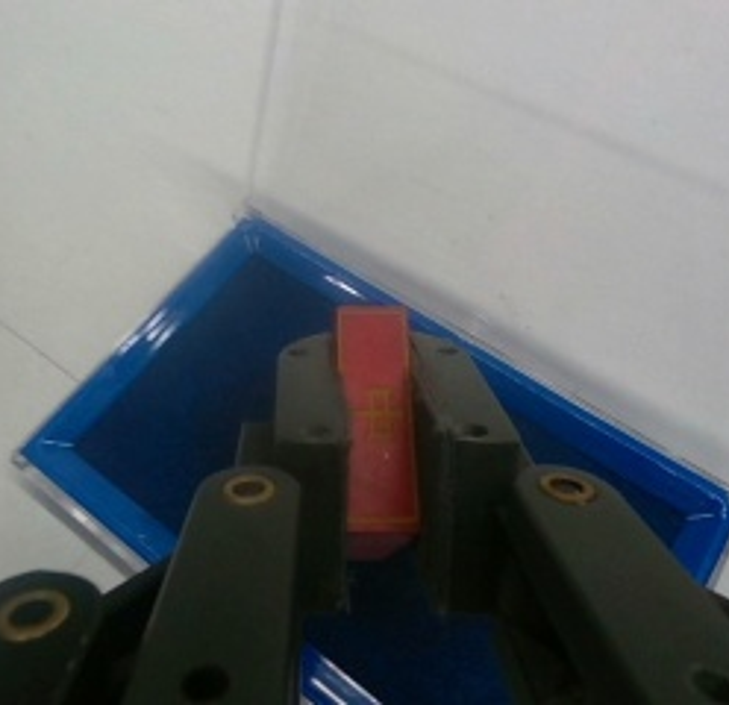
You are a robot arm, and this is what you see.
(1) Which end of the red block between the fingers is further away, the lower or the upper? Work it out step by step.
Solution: Ends: lower [390, 556]; upper [368, 305]
Axis, upper to lower (right, down, forward): (0.08, 0.91, -0.40)
Result: upper
